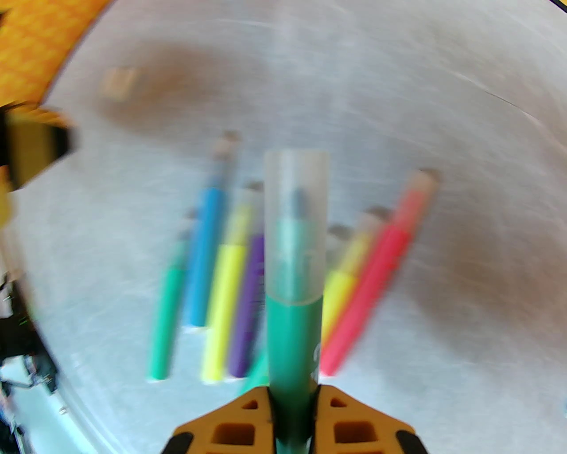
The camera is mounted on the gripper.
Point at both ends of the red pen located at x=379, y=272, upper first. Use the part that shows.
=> x=428, y=167 and x=320, y=372
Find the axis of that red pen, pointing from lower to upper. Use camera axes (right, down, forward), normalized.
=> (0.49, -0.87, 0.08)
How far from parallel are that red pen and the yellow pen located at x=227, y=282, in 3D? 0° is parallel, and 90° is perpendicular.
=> 18°.
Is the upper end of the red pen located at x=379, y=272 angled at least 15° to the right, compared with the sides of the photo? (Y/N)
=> Y
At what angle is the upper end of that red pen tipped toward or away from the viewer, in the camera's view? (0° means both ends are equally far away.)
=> Away by 7°.
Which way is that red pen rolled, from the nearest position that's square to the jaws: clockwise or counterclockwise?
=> CW.
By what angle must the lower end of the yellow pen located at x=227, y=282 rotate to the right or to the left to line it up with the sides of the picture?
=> Turn it right by 11°.
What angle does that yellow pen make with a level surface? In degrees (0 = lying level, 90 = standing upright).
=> 4°.
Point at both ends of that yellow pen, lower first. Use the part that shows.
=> x=209, y=383 and x=250, y=180
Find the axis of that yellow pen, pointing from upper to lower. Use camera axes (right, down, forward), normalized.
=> (-0.20, 0.97, -0.14)
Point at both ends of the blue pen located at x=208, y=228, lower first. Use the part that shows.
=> x=192, y=327 and x=230, y=130
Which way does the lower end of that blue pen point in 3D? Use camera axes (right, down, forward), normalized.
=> (-0.15, 0.97, -0.20)
